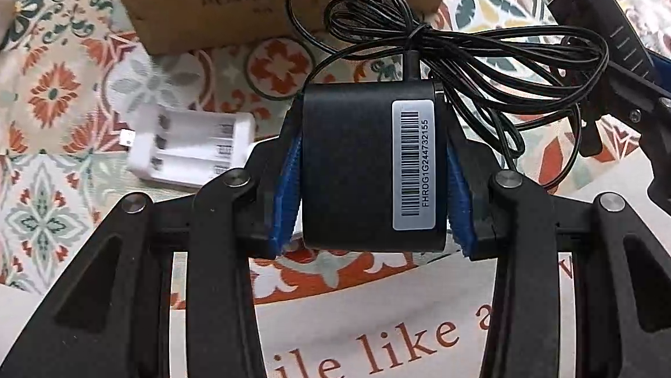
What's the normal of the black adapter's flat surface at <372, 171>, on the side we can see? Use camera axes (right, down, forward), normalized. x=-0.21, y=0.15, z=-0.97
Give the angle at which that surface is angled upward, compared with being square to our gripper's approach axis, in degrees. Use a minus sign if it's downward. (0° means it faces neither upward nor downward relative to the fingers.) 33
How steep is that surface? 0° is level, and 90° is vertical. 27 degrees.
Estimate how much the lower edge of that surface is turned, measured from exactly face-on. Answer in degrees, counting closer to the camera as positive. -6
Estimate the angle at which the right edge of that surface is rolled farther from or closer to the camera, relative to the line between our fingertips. 7 degrees closer.
